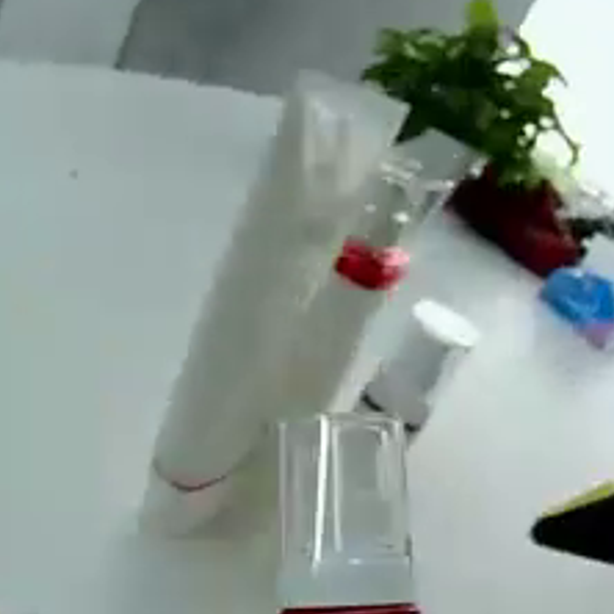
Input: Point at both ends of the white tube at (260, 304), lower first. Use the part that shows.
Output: (173, 531) and (358, 84)
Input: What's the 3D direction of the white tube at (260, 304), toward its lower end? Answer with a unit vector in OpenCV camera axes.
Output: [-0.38, 0.83, 0.42]
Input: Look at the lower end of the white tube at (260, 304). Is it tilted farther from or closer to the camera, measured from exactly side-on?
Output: Farther from the camera
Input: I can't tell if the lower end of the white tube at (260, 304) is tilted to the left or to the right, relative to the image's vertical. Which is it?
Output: To the left
